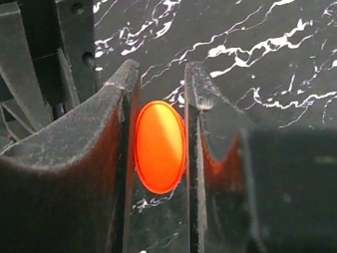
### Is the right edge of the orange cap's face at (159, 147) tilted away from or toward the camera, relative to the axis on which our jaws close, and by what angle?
10 degrees toward

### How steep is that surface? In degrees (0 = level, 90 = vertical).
26 degrees

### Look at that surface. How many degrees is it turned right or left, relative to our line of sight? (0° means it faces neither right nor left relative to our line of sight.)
13 degrees left

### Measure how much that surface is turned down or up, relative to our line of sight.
3 degrees up

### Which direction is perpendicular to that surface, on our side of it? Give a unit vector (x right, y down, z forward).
[-0.20, -0.09, -0.98]

